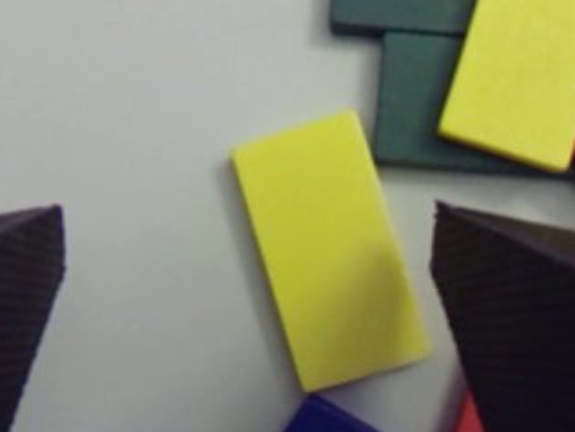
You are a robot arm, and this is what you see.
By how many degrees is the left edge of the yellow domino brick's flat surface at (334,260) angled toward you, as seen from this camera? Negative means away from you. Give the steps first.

Normal (right, down, forward): [-0.08, -0.01, -1.00]
Result: -1

